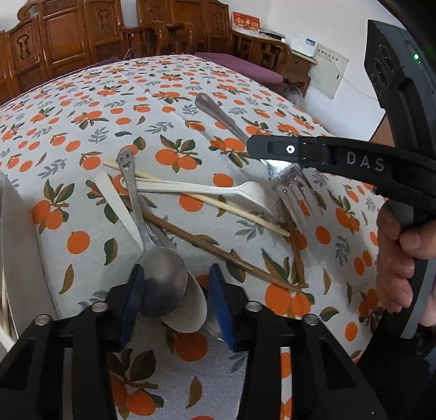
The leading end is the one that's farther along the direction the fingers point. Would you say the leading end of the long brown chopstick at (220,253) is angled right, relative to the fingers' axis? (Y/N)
N
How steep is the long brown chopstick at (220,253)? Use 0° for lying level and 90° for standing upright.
0 degrees.
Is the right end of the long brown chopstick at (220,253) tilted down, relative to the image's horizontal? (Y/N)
Y
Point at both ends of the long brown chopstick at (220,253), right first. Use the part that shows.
(300,293) and (141,212)
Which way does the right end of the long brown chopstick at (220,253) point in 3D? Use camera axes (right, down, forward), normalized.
x=0.90, y=0.43, z=-0.06
